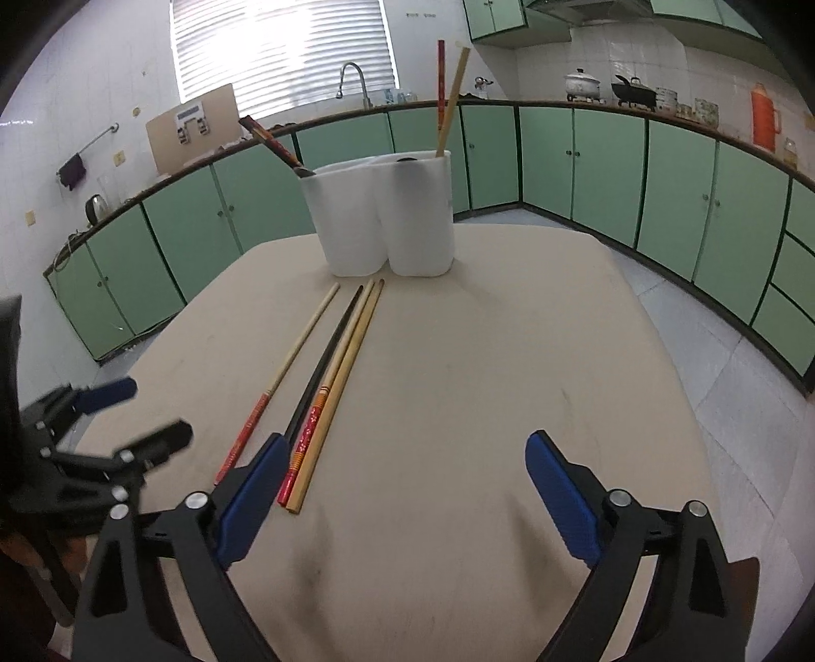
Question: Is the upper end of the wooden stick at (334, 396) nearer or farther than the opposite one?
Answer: Farther

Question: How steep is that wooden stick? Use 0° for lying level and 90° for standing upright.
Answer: 1°

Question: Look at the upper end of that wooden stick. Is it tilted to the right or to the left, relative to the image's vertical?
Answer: To the right

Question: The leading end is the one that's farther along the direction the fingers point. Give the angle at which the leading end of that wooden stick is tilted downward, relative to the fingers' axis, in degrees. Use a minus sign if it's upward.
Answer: -27

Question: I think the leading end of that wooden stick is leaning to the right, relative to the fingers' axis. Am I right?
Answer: Yes

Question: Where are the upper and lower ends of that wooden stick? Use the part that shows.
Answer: (383, 280) and (292, 513)

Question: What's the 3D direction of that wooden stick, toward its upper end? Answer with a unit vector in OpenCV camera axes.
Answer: x=0.15, y=-0.62, z=0.77

